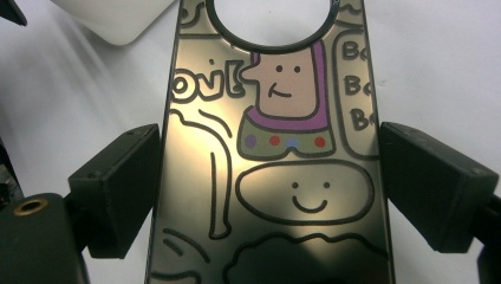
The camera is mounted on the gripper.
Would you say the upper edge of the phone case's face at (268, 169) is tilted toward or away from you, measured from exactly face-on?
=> away
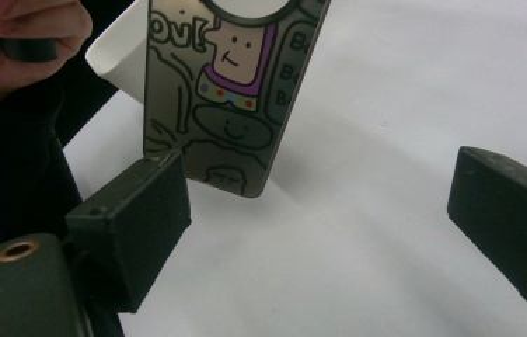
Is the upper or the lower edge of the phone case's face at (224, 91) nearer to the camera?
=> upper
